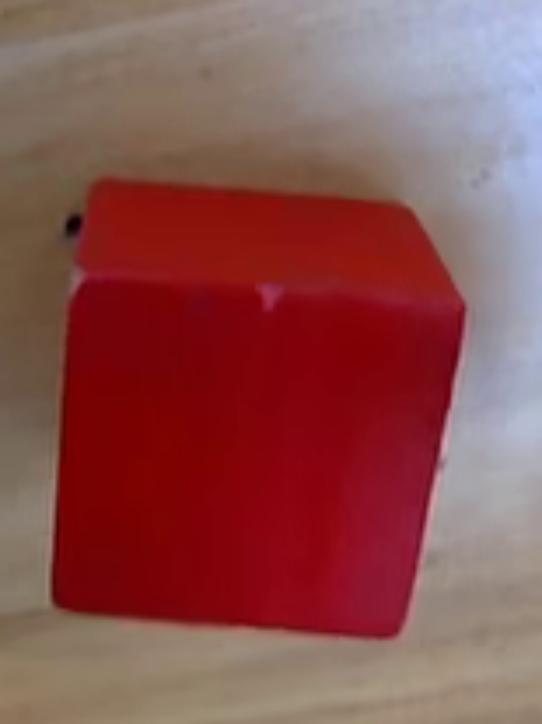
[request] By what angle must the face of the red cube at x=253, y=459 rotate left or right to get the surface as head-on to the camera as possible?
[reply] turn it 3° left
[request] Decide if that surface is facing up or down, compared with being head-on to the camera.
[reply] down
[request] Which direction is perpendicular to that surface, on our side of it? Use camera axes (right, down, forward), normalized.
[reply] x=0.06, y=0.34, z=-0.94
